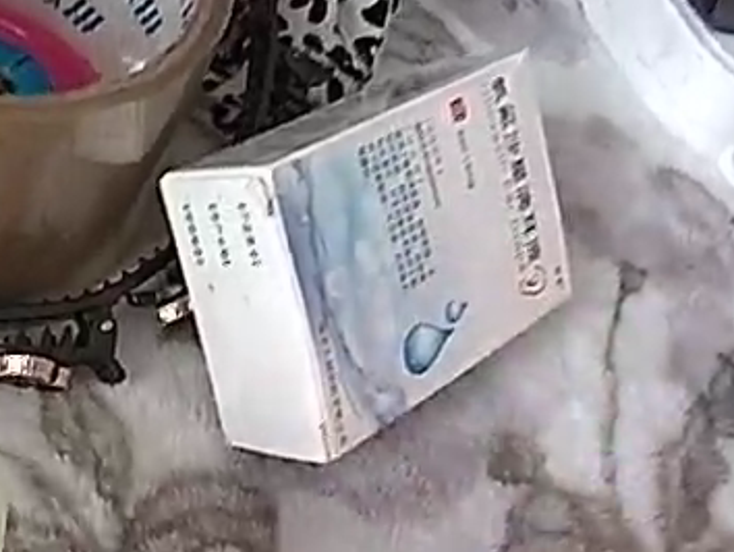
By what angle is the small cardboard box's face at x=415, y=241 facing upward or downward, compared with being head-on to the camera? 0 degrees
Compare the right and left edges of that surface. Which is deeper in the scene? right
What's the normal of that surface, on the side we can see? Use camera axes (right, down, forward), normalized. x=0.73, y=0.03, z=-0.68
